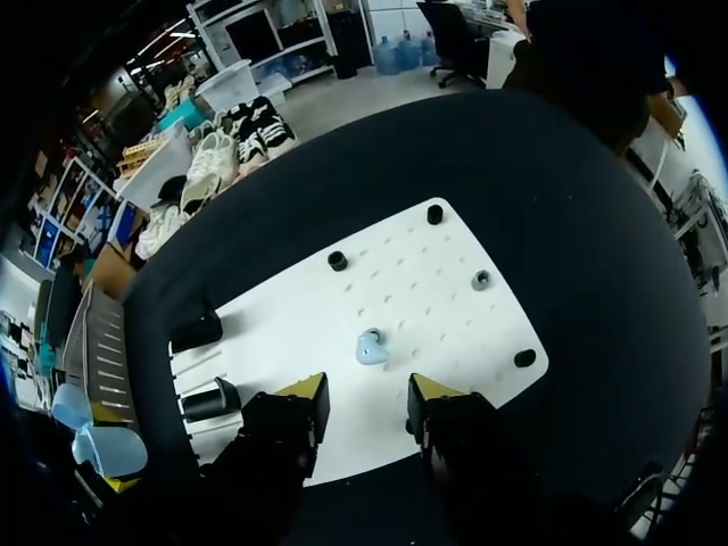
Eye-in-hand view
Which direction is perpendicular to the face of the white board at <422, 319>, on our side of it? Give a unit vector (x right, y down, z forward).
[-0.18, -0.40, -0.90]
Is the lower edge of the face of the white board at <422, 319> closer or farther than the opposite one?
closer
